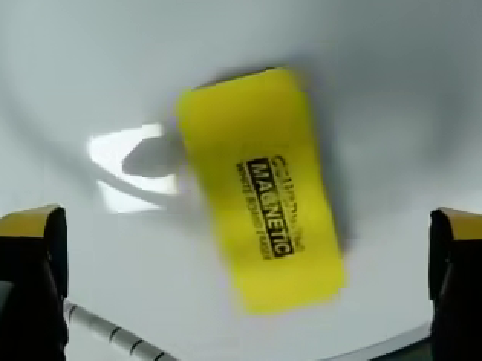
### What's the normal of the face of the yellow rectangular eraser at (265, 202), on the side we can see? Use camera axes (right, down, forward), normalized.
x=-0.06, y=0.27, z=-0.96

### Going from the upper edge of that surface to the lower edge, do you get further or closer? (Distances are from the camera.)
Further

